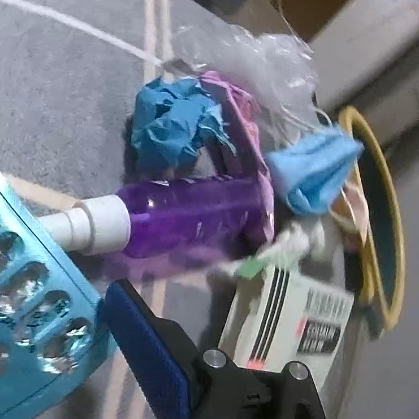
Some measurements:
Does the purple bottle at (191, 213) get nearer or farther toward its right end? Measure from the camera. farther
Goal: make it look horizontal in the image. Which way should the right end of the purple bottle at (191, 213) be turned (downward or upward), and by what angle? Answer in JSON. {"turn": "down", "degrees": 9}
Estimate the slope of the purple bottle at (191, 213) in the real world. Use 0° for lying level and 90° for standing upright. 4 degrees
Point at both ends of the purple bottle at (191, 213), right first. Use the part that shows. (262, 200) and (119, 223)
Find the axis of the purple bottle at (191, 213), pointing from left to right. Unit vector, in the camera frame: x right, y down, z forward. [0.70, -0.10, 0.71]
